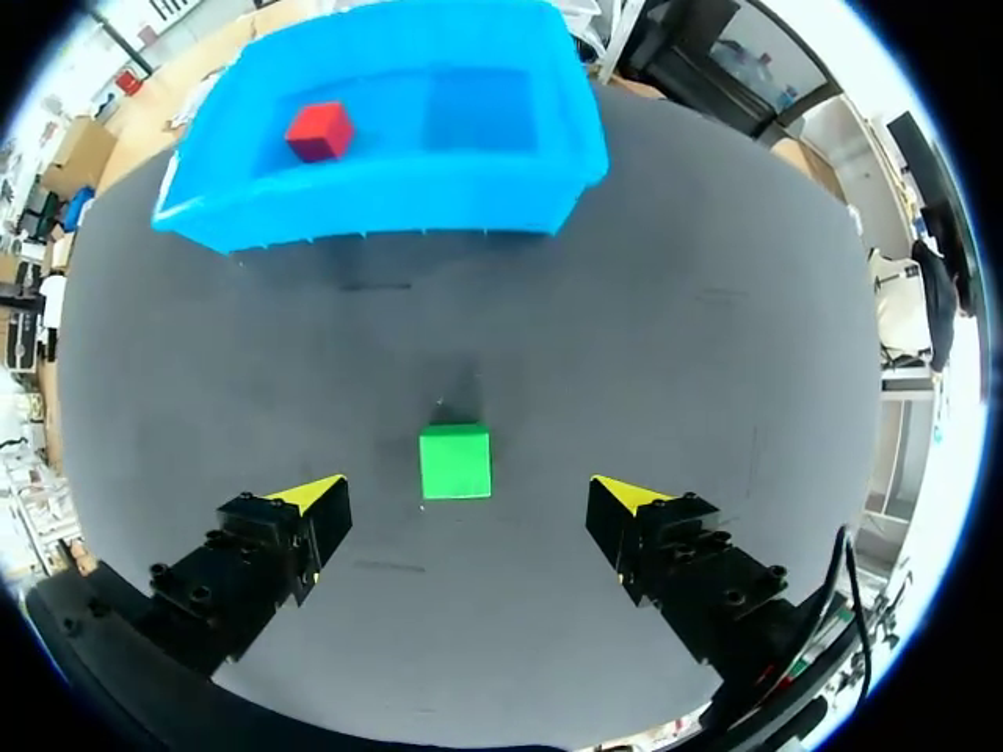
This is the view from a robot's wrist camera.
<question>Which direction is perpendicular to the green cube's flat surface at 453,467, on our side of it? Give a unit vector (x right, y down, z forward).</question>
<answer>(0.09, -0.02, -1.00)</answer>
